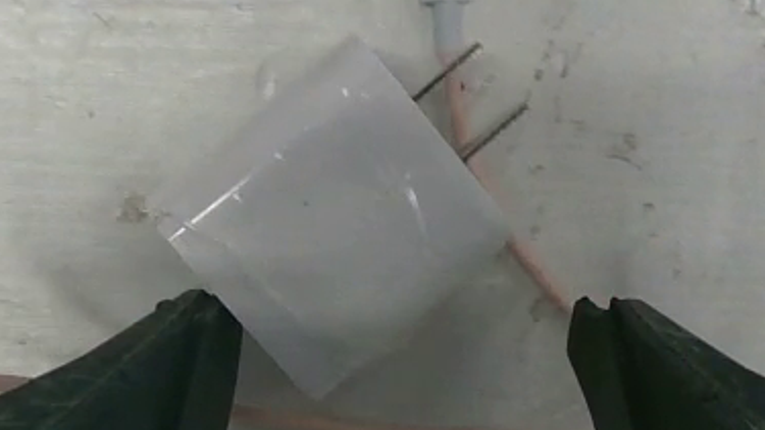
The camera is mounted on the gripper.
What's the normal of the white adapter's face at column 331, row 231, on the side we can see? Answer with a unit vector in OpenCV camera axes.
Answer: (0.15, 0.12, -0.98)
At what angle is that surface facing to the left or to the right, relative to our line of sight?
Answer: To the right by 5 degrees
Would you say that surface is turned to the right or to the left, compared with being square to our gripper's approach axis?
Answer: To the right
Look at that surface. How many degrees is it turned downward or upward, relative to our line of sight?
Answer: Downward by 8 degrees
